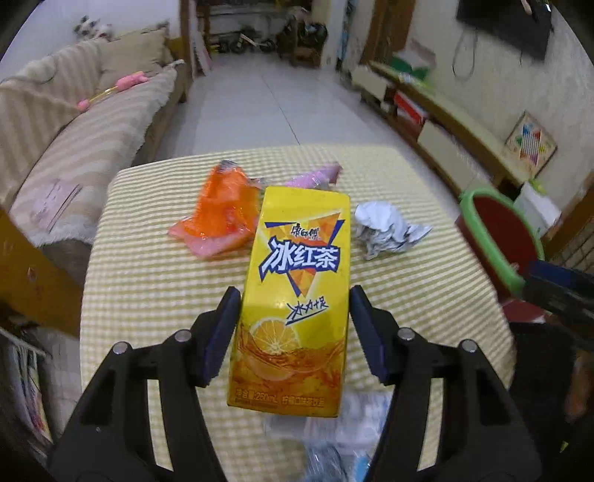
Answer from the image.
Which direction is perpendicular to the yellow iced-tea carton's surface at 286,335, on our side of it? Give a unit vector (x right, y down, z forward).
[0.04, -0.49, -0.87]
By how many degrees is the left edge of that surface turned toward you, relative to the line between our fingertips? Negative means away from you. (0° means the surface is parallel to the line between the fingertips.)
1
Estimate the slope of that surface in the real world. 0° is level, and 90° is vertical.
7 deg
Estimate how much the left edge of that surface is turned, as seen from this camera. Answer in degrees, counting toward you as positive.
0
